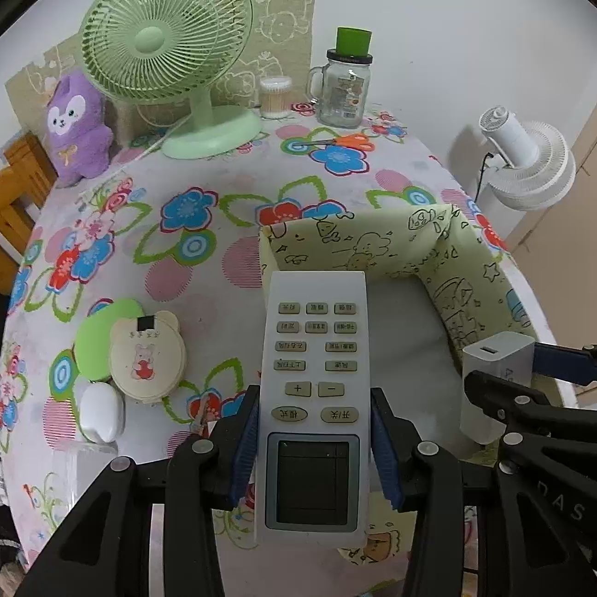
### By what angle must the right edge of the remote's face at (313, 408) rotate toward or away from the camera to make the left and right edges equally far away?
Turn it away from the camera by 3°

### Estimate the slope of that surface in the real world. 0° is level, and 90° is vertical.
6°

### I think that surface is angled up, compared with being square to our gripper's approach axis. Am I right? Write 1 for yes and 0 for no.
1

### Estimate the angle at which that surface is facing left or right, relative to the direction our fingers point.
Left by 5°

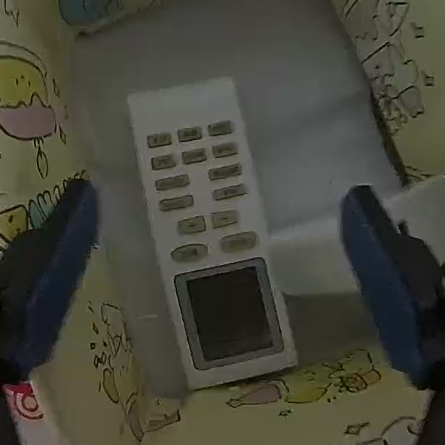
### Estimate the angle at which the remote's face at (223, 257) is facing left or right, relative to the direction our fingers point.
Right by 3°

